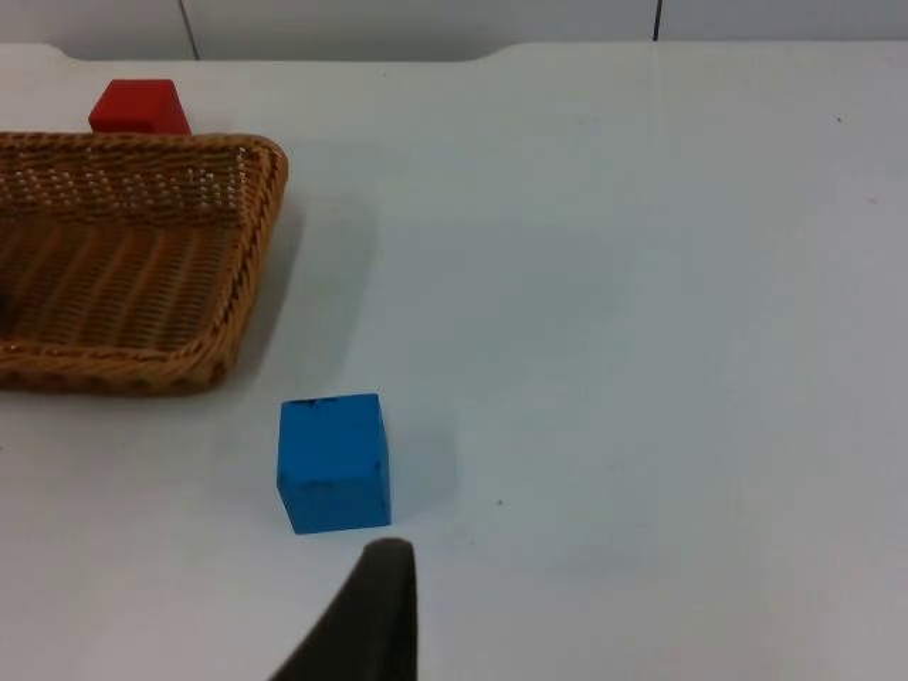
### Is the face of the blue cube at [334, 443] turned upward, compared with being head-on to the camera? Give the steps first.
Normal (right, down, forward): [-0.07, -0.70, -0.71]
Result: yes

